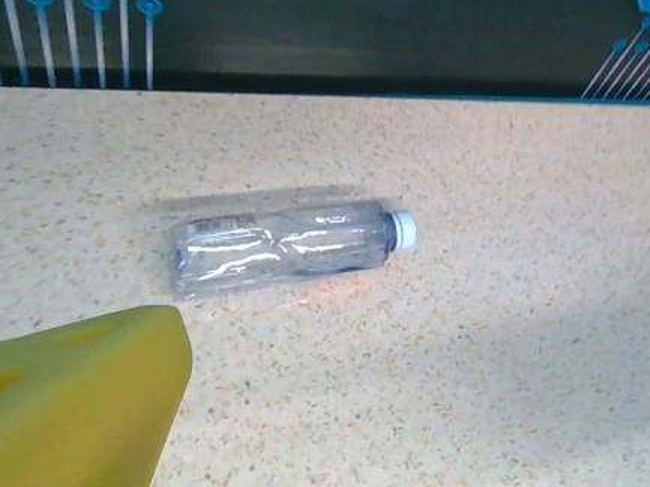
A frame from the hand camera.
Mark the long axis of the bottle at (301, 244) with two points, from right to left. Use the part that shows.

(415, 226) and (173, 264)

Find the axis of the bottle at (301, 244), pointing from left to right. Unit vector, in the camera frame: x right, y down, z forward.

[0.95, -0.14, 0.27]

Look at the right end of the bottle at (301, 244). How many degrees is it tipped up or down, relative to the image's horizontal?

9° up.

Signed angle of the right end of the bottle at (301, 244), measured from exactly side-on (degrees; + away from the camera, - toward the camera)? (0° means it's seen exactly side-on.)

14

